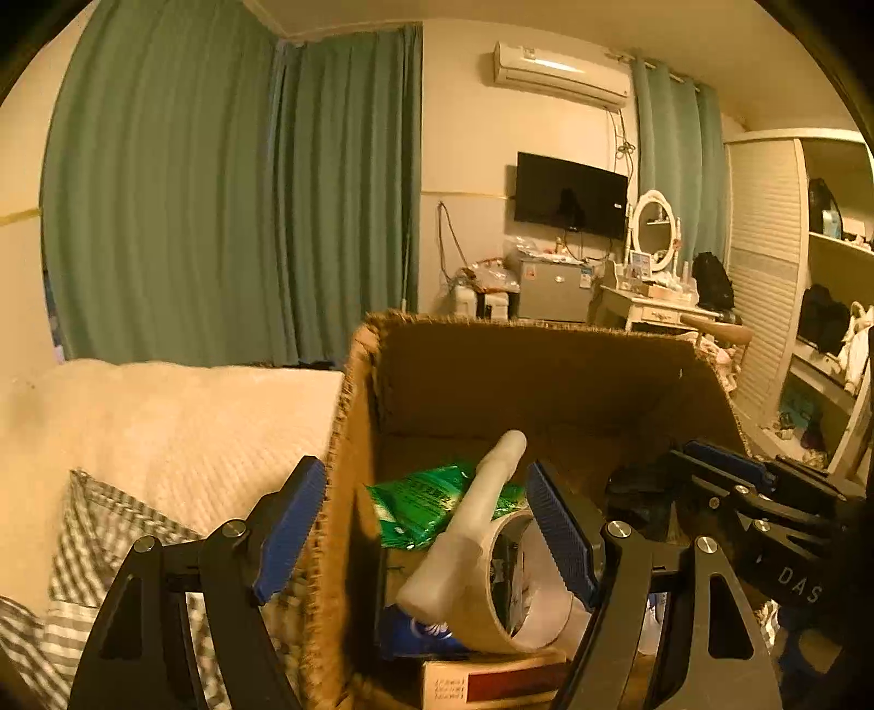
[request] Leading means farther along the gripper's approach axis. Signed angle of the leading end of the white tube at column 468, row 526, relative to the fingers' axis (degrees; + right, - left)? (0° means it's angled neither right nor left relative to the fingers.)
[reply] 28
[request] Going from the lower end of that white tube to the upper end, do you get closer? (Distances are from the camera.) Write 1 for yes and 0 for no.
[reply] 0
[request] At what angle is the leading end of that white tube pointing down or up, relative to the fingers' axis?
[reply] 13 degrees up
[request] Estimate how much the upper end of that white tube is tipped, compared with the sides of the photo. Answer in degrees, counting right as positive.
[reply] 27
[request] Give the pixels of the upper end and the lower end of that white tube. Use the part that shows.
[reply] column 514, row 429 and column 416, row 618
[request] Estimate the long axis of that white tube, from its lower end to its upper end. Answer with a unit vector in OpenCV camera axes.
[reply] [0.42, -0.37, 0.83]
